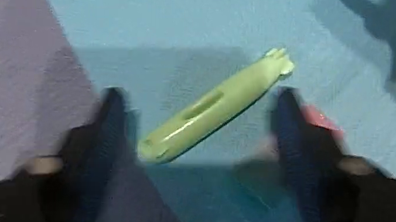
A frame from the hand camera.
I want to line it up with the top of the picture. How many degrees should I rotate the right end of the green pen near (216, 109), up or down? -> Turn it down by 35°
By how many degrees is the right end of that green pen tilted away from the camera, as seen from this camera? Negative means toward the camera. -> 8
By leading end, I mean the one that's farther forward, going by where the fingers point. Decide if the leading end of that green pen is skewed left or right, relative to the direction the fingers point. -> Right
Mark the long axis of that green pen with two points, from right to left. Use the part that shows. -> (289, 55) and (141, 160)
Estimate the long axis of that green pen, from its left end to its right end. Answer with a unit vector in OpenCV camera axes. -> x=0.81, y=-0.58, z=0.09
